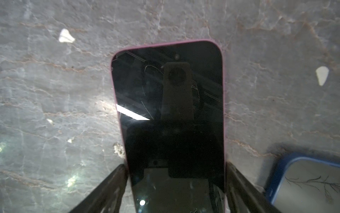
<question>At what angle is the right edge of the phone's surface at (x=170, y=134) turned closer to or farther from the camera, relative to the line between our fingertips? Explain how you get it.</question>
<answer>Normal (right, down, forward): x=-0.05, y=0.18, z=-0.98
Line between the fingertips: x=1.00, y=0.00, z=-0.03
Result: Closer to the camera by 2°</answer>
